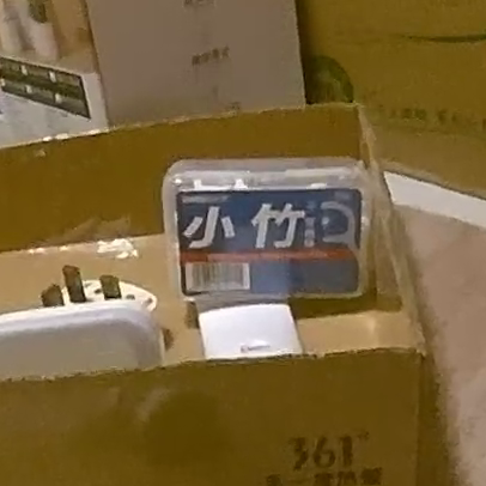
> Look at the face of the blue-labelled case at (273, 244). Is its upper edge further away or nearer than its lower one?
nearer
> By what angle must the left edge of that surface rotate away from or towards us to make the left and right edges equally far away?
turn it away from us by 3 deg
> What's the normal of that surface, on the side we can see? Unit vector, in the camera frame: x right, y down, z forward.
(0.02, 0.41, -0.91)
